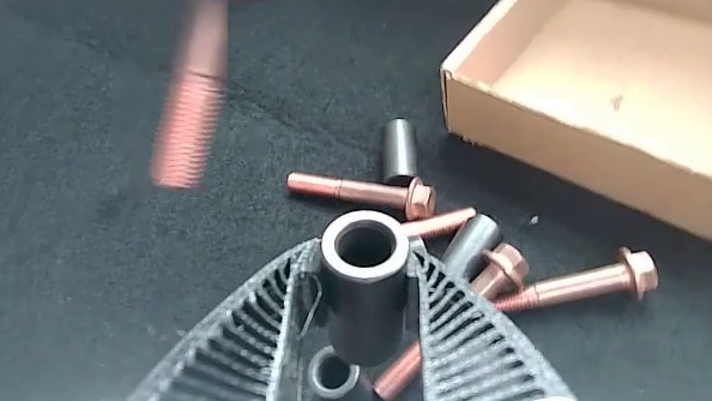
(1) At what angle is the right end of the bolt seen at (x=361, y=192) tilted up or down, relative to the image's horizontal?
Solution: down by 8°
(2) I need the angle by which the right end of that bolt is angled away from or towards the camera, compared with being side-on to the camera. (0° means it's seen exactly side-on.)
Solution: towards the camera by 25°
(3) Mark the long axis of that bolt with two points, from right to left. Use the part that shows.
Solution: (x=435, y=202) and (x=287, y=181)
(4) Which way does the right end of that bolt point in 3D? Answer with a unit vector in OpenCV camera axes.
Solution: x=0.90, y=0.13, z=-0.42
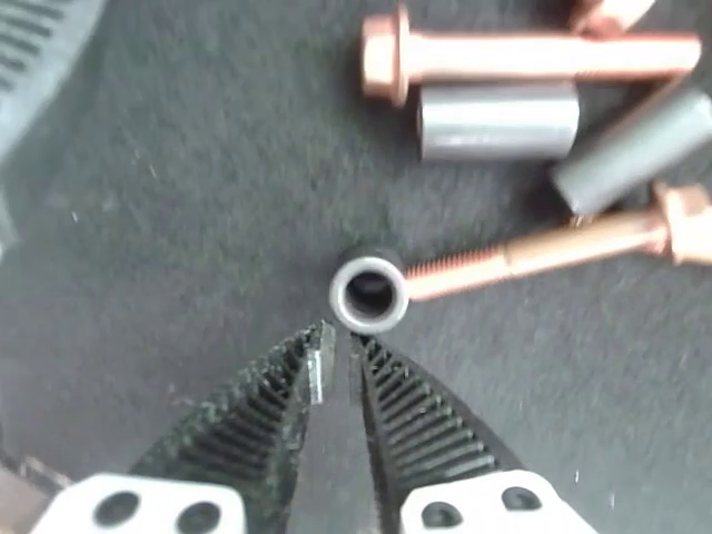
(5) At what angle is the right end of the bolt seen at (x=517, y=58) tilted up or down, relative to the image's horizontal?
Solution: down by 1°
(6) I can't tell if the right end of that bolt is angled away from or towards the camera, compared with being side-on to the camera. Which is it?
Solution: away from the camera
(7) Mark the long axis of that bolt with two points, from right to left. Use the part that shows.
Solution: (x=698, y=62) and (x=361, y=57)
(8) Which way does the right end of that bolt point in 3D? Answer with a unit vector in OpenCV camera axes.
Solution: x=0.99, y=-0.03, z=0.11
